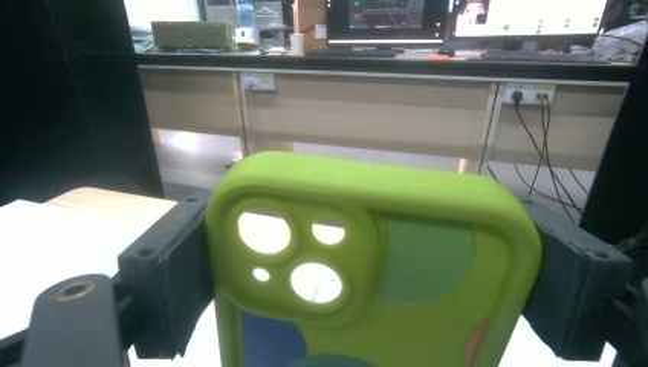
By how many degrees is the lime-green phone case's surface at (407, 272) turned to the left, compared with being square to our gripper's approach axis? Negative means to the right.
7

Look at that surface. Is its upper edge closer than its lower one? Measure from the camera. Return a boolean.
True

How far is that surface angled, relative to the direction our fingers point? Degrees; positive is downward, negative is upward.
1

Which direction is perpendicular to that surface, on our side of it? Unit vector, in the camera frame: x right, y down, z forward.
(-0.11, 0.32, -0.94)

